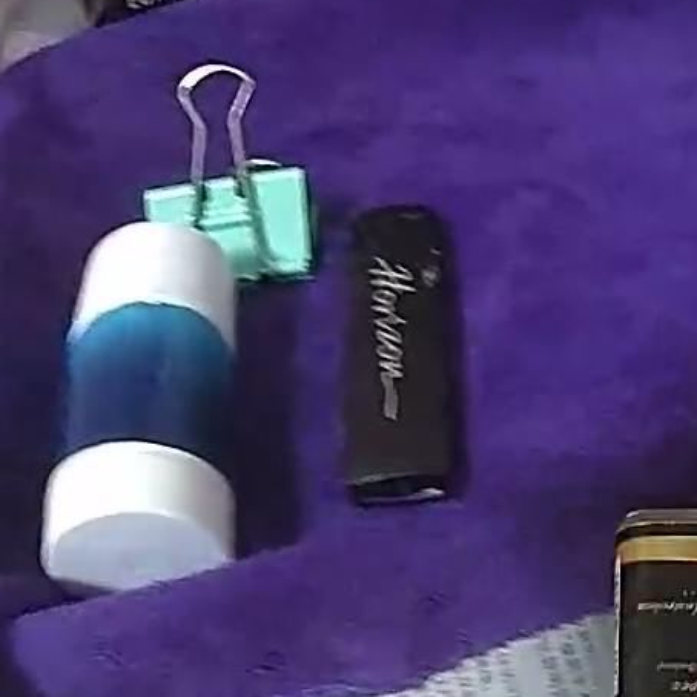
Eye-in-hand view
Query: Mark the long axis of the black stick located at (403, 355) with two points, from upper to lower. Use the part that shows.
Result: (404, 206) and (406, 504)
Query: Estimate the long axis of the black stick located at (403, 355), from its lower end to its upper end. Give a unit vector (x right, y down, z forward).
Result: [0.02, -0.75, 0.66]
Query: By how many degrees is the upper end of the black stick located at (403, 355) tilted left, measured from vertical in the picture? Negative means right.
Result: 0
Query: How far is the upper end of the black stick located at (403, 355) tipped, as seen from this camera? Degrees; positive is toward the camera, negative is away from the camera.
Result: -42
